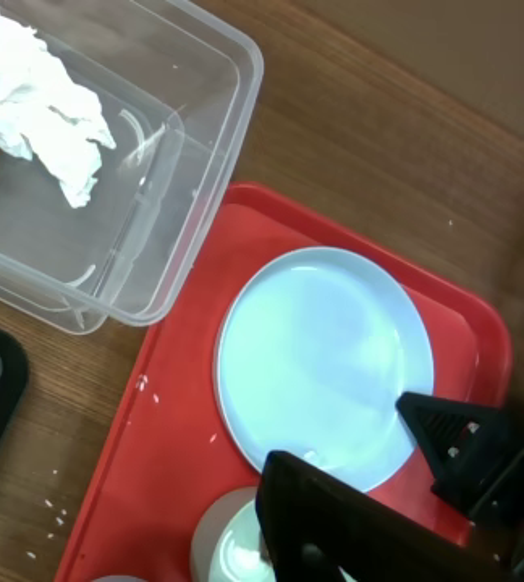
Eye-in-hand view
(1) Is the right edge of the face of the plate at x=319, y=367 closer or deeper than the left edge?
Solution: Deeper
